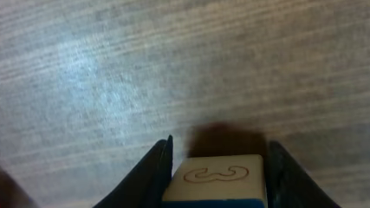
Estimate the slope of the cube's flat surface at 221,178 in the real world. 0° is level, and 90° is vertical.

90 deg

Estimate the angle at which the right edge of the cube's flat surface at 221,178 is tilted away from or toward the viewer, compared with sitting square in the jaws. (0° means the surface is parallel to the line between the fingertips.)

Toward the viewer by 5 deg

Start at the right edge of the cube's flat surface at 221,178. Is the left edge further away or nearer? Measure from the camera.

Further away

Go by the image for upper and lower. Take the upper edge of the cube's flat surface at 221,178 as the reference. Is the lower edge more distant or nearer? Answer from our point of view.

Nearer

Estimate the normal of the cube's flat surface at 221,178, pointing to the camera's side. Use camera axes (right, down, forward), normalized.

(-0.09, -0.98, -0.17)

